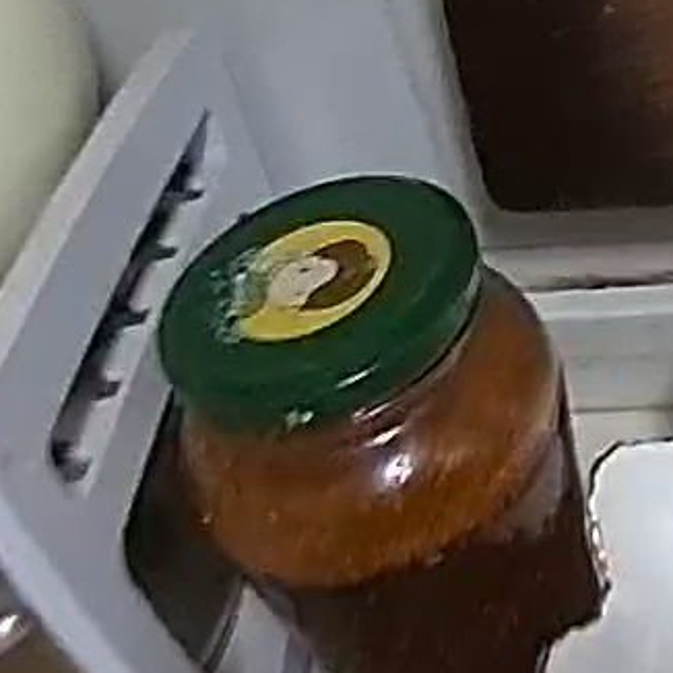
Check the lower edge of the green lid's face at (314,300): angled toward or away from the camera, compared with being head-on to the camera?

Toward

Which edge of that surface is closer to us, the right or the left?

Right

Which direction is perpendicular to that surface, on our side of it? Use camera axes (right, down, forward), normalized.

[-0.32, -0.73, -0.61]

